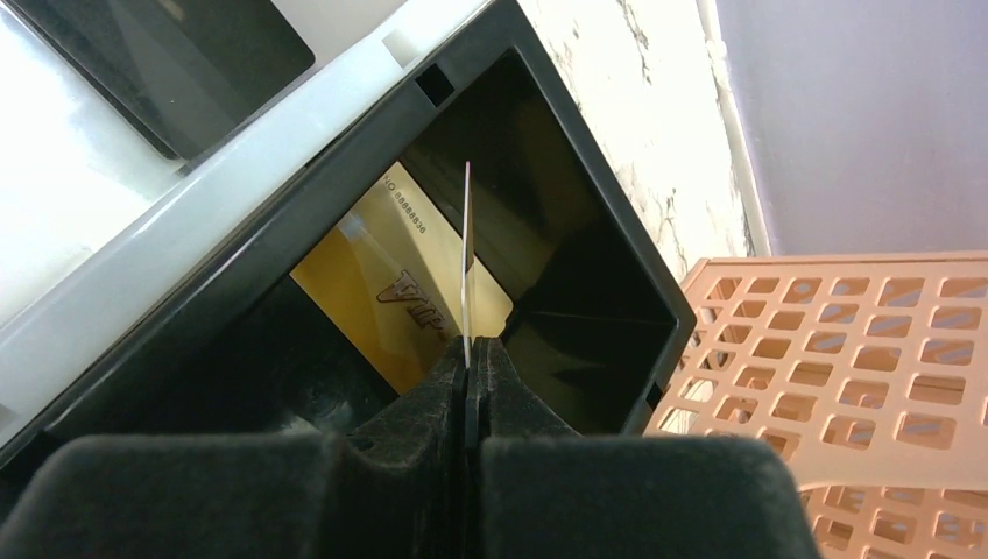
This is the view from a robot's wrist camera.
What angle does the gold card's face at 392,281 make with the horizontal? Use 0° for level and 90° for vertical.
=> 2 degrees
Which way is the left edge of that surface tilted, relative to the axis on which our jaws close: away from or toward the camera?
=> toward the camera
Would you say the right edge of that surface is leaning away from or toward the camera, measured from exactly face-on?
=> away from the camera
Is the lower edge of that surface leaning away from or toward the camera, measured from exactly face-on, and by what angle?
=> 1 degree away from the camera
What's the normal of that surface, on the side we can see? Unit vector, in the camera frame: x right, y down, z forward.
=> [0.62, 0.02, -0.78]
